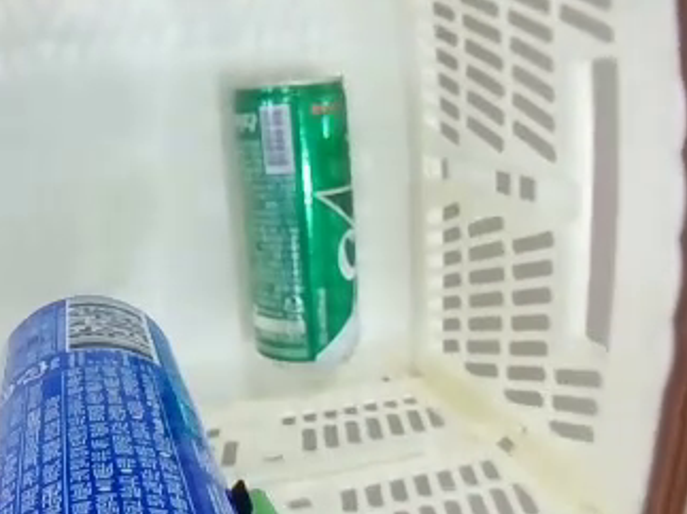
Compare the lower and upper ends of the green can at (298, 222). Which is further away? lower
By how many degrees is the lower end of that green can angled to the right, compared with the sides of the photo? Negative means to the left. 4
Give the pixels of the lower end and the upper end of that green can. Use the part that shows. (306, 361) and (287, 82)
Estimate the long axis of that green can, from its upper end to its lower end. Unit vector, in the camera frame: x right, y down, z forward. [0.04, 0.97, 0.23]
